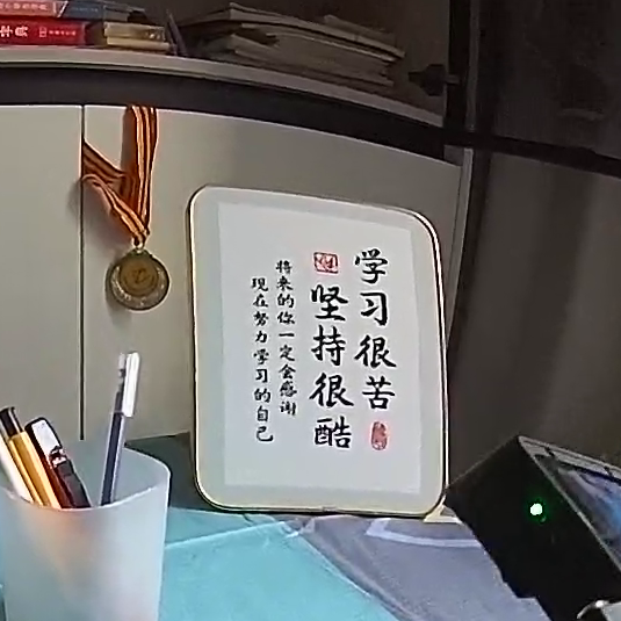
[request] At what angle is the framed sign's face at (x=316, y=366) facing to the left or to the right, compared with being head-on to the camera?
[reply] 20 degrees to the right.
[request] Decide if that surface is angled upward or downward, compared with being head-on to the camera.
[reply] Upward.
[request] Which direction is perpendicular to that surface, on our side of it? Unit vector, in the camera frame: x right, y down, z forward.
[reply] x=0.33, y=-0.25, z=-0.91
